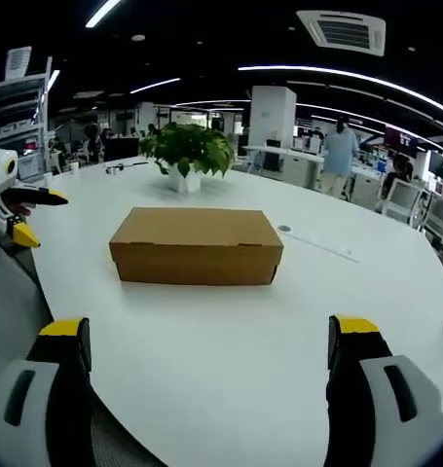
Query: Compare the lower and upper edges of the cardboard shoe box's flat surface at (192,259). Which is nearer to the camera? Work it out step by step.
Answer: Normal (right, down, forward): [0.07, 0.52, -0.85]
Result: upper
